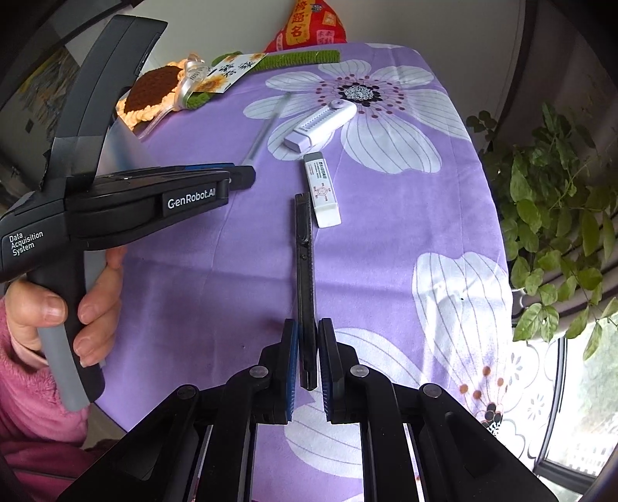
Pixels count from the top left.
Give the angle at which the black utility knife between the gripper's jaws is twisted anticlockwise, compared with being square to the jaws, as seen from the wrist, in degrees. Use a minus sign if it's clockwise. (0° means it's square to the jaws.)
3

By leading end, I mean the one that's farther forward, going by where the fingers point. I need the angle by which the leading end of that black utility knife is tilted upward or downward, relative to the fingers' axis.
53 deg up.

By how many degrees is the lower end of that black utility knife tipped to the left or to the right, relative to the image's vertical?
2 deg right.

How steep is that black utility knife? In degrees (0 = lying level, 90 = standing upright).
0 deg.

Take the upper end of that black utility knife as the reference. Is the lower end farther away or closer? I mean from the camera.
Closer.

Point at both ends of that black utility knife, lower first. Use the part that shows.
x=310, y=391 and x=302, y=192

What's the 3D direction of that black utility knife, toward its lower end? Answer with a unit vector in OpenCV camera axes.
[0.04, 0.91, -0.42]

